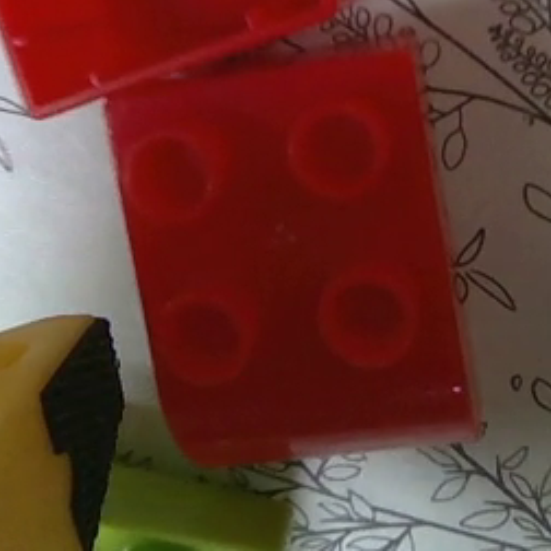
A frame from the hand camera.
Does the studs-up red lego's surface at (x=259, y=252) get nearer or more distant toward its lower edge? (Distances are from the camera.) more distant
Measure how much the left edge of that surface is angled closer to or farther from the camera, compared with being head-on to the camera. farther from the camera by 11 degrees
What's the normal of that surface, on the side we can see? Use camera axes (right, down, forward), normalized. (-0.16, 0.37, -0.92)
